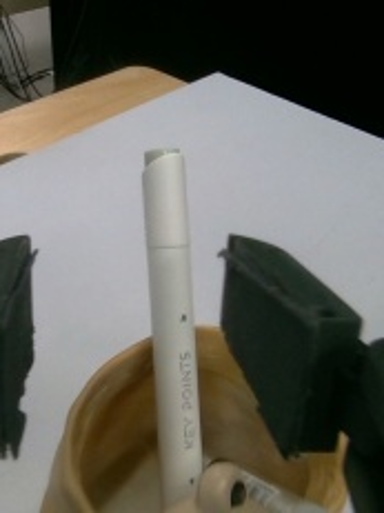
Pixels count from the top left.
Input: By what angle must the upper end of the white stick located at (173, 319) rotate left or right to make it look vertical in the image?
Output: Turn it 3° right.
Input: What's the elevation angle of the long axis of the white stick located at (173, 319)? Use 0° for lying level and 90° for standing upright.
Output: 41°.
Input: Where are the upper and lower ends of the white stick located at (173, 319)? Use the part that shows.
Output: (163, 149) and (183, 508)
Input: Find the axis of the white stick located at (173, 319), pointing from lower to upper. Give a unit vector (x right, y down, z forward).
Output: x=-0.06, y=-1.00, z=0.08
